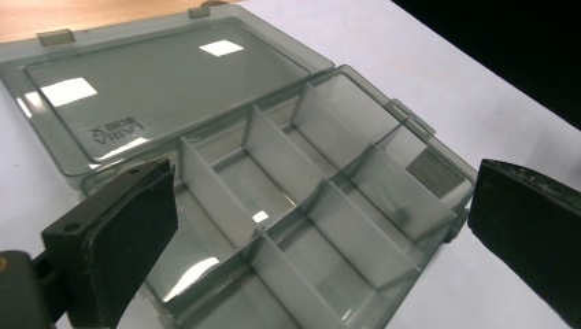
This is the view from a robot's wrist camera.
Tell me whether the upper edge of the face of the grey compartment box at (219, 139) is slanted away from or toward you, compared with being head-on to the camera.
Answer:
away from me
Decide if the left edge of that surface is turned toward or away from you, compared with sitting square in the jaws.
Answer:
toward me
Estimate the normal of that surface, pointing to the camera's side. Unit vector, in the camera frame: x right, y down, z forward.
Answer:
[0.27, -0.57, -0.78]
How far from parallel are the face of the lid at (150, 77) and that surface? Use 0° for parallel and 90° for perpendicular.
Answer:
0 deg
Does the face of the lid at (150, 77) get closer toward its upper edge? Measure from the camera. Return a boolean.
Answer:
false
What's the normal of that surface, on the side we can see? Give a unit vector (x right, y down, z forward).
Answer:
[0.27, -0.57, -0.78]
